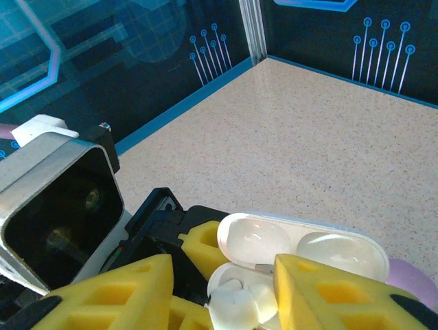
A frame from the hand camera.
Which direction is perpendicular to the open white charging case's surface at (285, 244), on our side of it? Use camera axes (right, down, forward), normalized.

x=-0.51, y=0.06, z=-0.86

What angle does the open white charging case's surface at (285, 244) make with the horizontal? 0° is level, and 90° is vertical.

46°

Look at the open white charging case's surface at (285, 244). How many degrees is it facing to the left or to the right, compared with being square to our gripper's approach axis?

To the left by 32°

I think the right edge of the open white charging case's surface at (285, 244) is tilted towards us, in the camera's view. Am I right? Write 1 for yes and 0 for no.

1

